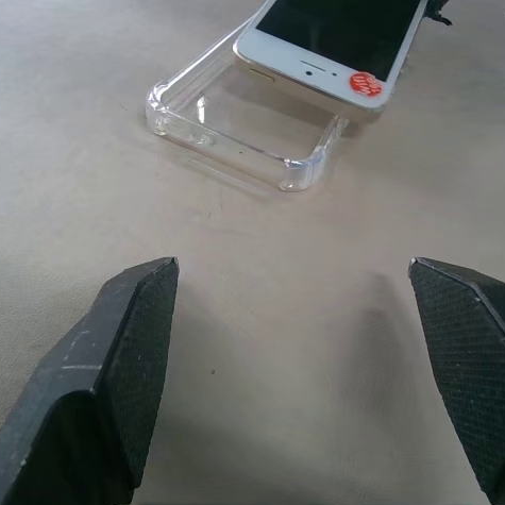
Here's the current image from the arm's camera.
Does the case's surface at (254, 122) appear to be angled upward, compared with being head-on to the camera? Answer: yes
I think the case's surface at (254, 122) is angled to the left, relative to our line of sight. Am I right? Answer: no
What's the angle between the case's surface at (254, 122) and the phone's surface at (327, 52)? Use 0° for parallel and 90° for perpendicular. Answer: 9°
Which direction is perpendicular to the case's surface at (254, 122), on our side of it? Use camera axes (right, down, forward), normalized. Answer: x=0.11, y=-0.58, z=-0.81
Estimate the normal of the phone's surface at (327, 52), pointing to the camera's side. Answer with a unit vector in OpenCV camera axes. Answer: x=0.09, y=-0.44, z=-0.89
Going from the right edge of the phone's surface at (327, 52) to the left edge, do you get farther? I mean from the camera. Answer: no
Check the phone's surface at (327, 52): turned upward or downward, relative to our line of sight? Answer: up
